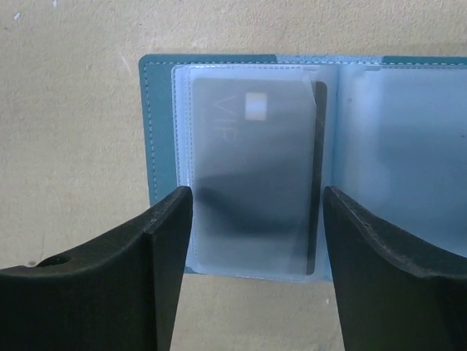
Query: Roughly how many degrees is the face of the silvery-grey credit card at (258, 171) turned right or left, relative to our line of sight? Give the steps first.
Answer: Normal (right, down, forward): [-0.20, 0.28, -0.94]
Result: 8° left
